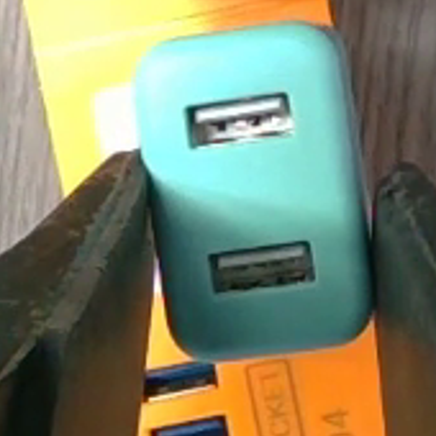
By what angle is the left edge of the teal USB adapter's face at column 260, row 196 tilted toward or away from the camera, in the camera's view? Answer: Away by 5°
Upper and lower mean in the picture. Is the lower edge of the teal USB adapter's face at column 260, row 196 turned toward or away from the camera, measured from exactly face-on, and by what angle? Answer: Away by 5°
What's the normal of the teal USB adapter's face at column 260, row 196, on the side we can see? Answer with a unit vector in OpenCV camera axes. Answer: [-0.13, 0.11, -0.99]
